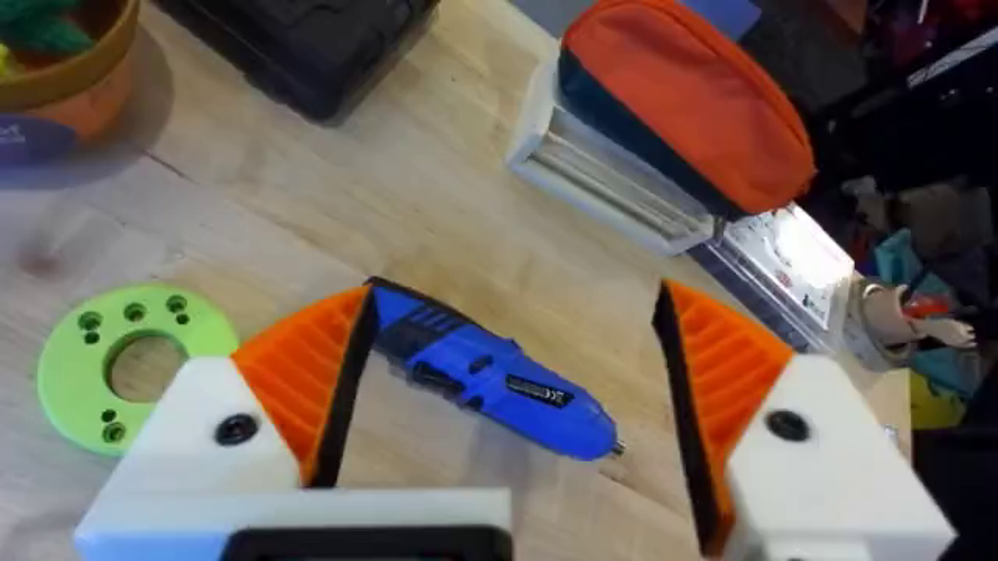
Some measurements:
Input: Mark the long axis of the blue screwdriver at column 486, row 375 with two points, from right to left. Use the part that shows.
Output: column 621, row 452 and column 356, row 300
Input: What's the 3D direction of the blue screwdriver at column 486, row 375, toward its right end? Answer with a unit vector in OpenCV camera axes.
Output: x=0.83, y=0.51, z=0.20
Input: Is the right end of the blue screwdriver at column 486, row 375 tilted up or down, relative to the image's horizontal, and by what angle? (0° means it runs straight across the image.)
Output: down by 30°
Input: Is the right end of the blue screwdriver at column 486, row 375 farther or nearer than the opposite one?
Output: farther
